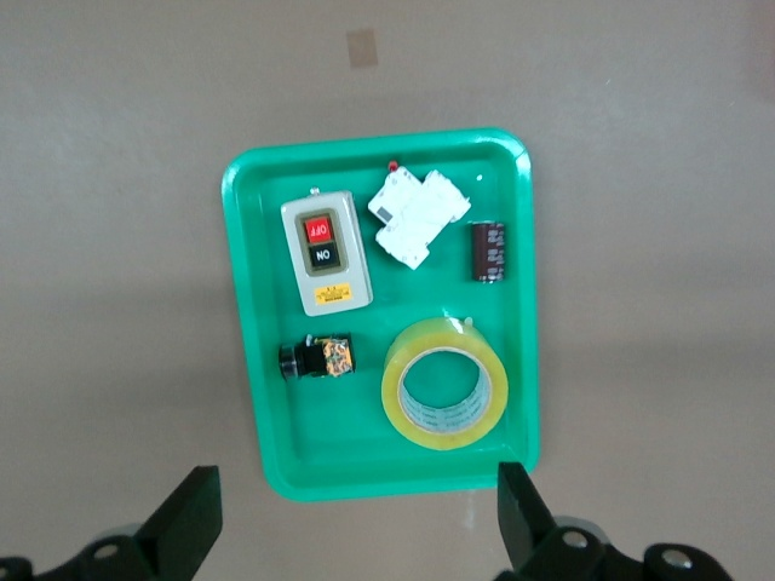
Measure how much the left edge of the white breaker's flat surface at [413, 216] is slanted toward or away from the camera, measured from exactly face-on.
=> 4 degrees toward.
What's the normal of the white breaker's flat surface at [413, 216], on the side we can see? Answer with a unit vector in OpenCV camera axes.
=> (0.01, 0.17, -0.98)
